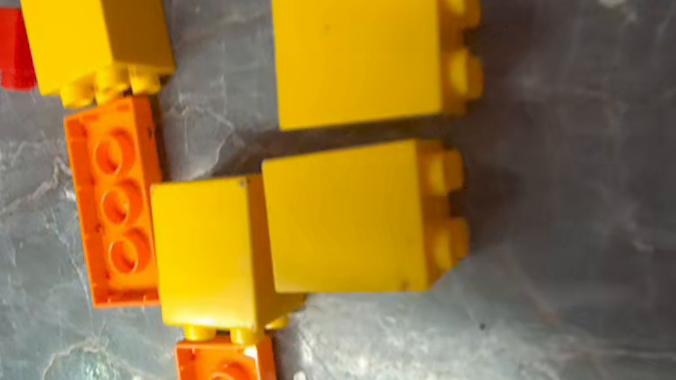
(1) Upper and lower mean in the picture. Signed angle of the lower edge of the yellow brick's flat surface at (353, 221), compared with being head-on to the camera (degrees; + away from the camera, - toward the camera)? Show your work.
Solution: Normal (right, down, forward): x=-0.36, y=0.08, z=-0.93
Result: 7
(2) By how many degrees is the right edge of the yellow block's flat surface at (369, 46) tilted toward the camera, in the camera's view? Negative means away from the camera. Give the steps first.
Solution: Normal (right, down, forward): x=-0.35, y=0.08, z=-0.93
Result: 18
